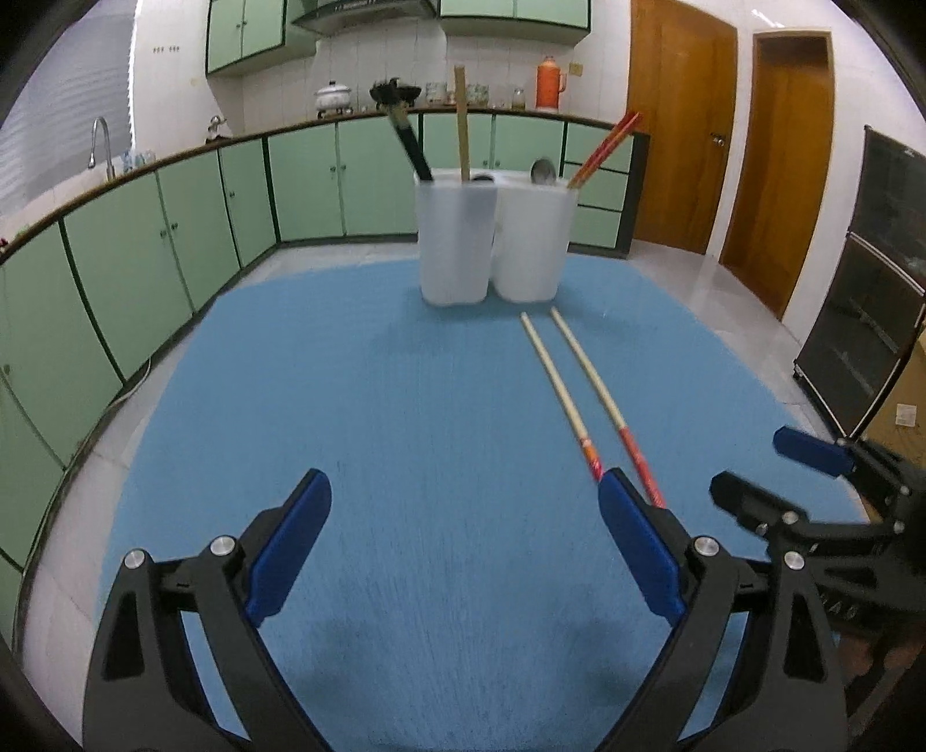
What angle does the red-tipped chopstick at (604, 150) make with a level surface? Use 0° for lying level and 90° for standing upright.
58 degrees.
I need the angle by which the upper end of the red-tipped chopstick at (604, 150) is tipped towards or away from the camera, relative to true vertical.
Towards the camera by 5 degrees.
